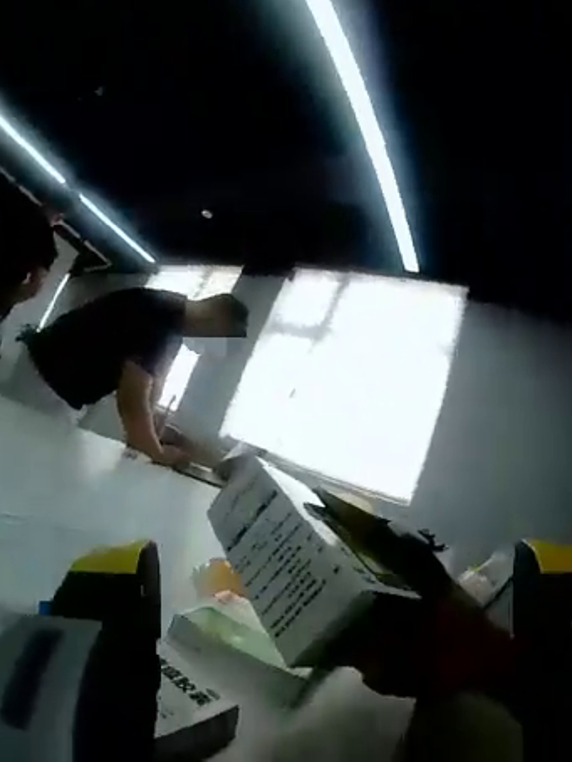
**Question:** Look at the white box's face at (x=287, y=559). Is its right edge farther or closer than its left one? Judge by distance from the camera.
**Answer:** Closer

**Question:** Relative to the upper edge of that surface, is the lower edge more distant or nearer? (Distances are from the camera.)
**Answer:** Nearer

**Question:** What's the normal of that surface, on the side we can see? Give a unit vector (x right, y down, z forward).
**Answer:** (-0.60, -0.52, -0.60)

